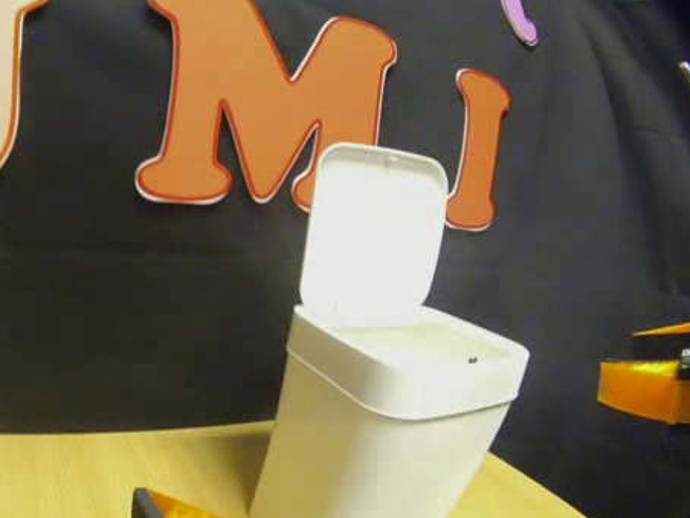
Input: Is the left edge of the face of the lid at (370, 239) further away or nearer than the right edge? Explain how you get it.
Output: Normal (right, down, forward): [0.59, 0.20, -0.78]
Result: Nearer
